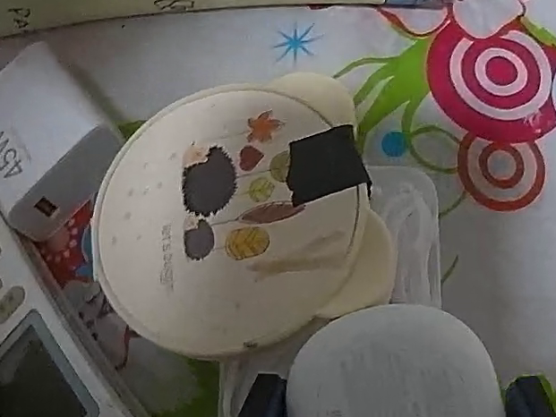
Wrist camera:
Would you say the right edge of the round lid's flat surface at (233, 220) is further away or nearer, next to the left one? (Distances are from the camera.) Nearer
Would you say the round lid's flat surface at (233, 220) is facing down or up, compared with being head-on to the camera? Up
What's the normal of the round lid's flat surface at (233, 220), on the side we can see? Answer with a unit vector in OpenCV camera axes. (-0.23, -0.34, -0.91)
